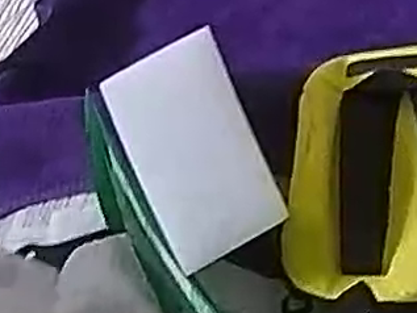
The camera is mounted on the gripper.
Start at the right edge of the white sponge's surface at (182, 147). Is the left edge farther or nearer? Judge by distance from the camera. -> Farther.
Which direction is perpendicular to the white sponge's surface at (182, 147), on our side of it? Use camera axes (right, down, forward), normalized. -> (-0.39, 0.04, -0.92)
